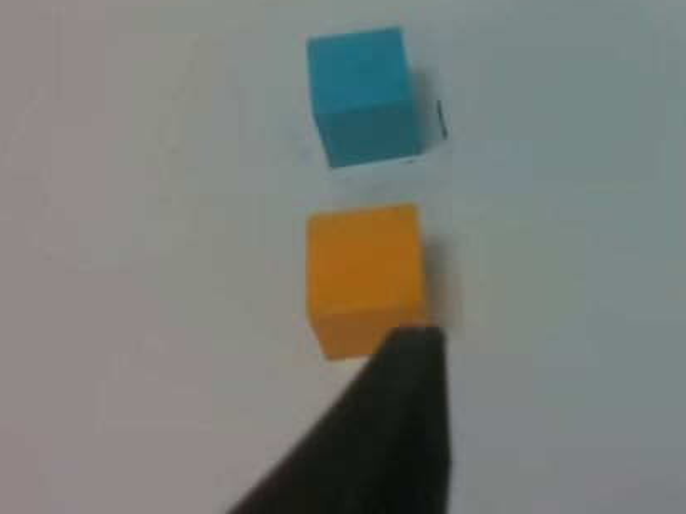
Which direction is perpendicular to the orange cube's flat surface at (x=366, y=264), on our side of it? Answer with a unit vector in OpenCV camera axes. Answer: x=-0.15, y=-0.48, z=-0.86
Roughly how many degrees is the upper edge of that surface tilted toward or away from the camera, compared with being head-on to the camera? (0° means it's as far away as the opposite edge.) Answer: Away by 29°.
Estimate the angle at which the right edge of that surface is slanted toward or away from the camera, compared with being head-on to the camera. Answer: Toward by 9°.
